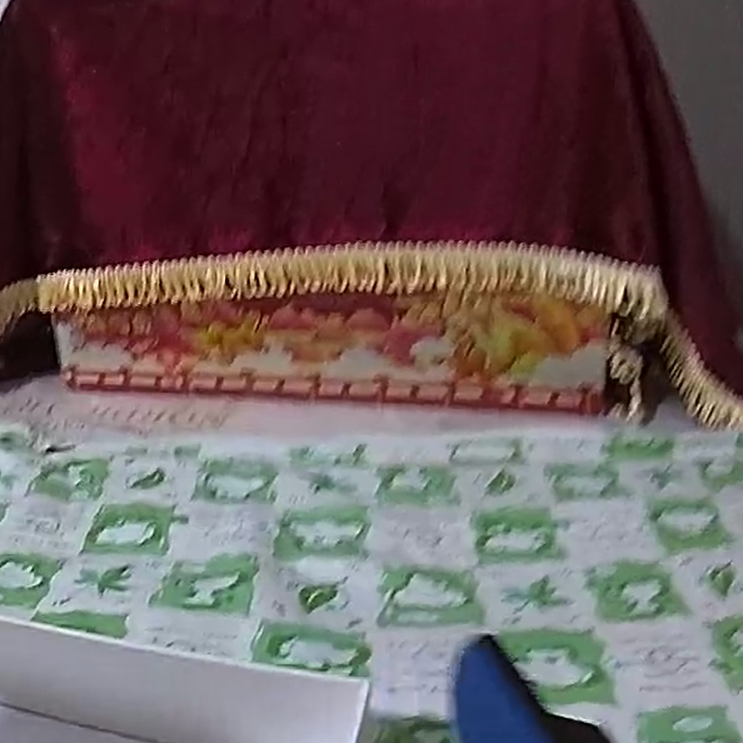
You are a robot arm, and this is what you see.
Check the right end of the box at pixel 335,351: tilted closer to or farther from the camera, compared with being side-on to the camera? Closer.
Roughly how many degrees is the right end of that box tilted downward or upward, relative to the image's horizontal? 0°.
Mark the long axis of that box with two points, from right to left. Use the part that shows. 612,357 and 55,353
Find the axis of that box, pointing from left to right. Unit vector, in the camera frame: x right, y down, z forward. [0.99, 0.01, -0.12]
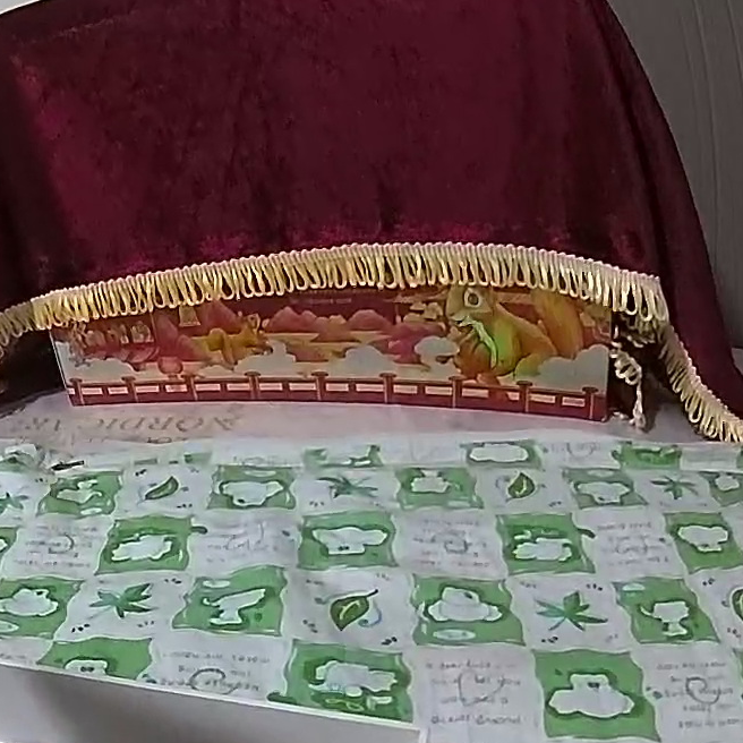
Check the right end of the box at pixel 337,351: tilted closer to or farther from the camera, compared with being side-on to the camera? Closer.
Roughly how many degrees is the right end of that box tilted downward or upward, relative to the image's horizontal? 1° up.
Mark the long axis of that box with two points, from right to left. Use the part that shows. 614,360 and 57,371
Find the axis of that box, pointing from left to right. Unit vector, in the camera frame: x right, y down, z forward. [0.99, -0.03, -0.10]
